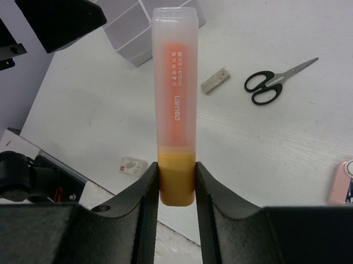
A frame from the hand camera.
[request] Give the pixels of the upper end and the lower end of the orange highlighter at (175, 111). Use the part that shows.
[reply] (172, 7) and (178, 206)
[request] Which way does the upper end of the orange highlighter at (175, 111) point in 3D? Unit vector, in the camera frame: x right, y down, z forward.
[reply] (-0.03, -0.94, -0.34)
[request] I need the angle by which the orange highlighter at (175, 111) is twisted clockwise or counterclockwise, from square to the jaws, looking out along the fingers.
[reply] 1° CCW.
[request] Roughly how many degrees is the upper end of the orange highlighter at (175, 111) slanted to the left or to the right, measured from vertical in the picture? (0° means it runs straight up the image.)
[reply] 2° left.
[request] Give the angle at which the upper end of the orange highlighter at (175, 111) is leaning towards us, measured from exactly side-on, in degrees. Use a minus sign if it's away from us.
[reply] 18
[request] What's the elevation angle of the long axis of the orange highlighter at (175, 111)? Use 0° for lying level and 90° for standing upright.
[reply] 32°.
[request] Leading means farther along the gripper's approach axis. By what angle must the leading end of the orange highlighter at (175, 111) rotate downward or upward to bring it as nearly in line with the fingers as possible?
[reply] Turn it 61° down.
